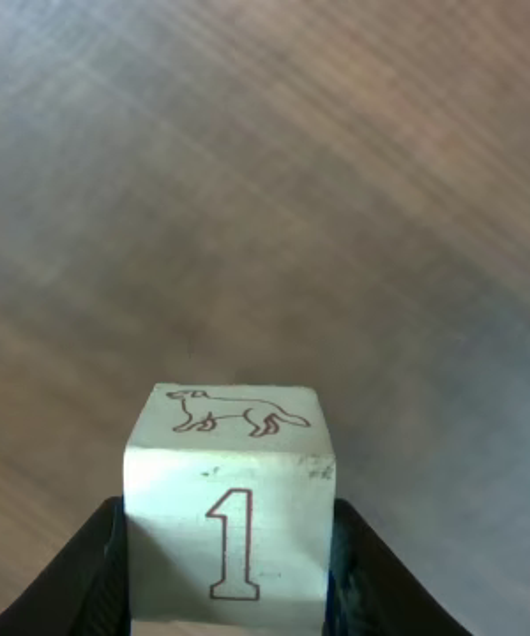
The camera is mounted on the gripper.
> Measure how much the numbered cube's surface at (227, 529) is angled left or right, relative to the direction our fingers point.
Left by 3 deg.
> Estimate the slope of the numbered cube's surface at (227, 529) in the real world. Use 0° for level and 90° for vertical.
11 deg.
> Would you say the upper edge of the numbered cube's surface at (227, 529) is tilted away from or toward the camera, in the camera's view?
Toward.
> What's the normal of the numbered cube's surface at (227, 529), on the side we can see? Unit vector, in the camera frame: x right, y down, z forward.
[0.00, 0.12, -0.99]
